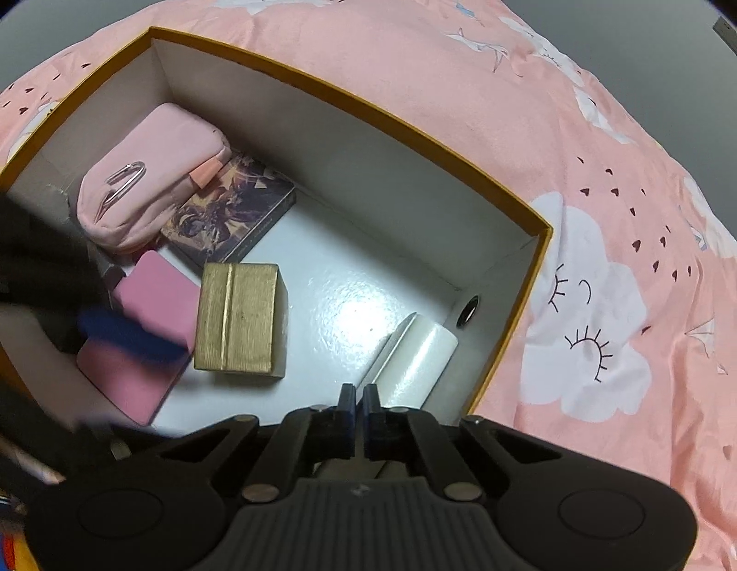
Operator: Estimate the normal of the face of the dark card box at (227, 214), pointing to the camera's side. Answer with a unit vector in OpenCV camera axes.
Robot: (0.14, -0.29, -0.95)
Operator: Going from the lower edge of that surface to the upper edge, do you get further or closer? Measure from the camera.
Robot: Further.
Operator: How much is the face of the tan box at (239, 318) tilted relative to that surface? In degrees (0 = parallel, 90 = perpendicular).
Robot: 1°.
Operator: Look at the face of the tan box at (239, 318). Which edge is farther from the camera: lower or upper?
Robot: The upper edge.
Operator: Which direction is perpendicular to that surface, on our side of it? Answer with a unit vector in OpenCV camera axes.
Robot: (0.13, -0.30, -0.95)
